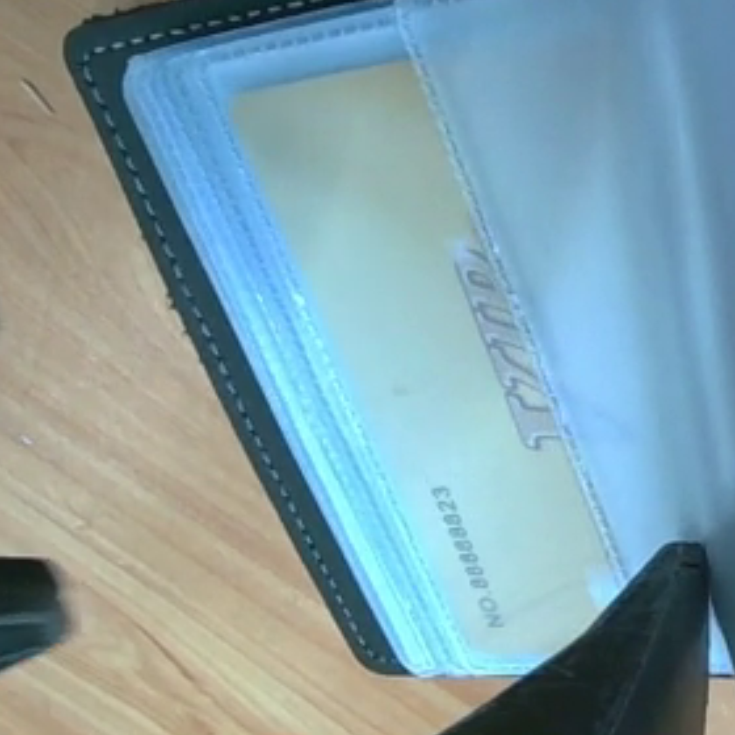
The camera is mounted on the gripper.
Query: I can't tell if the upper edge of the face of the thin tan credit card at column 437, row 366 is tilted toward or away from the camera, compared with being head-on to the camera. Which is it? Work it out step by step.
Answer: Normal (right, down, forward): x=-0.52, y=0.46, z=-0.72
Result: toward
